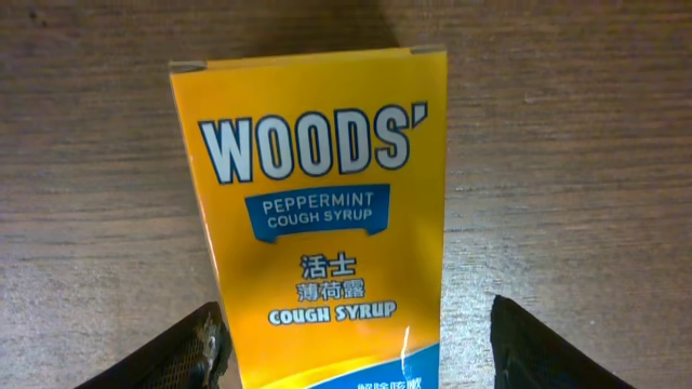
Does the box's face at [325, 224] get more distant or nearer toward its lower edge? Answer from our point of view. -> More distant
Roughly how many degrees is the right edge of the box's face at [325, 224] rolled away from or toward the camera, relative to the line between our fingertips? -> 4° away
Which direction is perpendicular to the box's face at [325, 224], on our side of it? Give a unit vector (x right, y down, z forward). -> (0.07, 0.31, -0.95)
